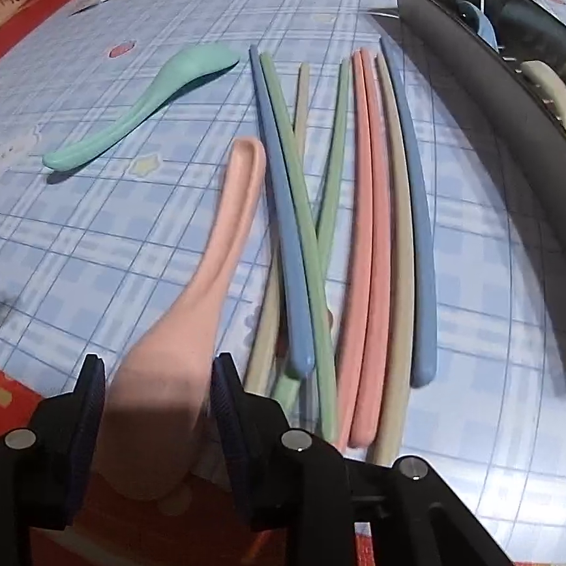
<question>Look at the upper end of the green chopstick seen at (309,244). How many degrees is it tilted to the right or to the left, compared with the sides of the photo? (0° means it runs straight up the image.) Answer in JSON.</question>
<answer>{"direction": "left", "degrees": 10}</answer>
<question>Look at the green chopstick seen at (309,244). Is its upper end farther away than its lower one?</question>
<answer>Yes.</answer>
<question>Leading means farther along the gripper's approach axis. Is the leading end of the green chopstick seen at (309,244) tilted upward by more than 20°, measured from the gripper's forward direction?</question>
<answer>Yes.</answer>
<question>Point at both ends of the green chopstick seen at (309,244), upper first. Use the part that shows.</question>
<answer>(264,53) and (329,439)</answer>
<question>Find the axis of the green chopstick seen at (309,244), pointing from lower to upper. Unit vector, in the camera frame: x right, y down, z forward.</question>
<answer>(-0.08, -0.82, 0.57)</answer>
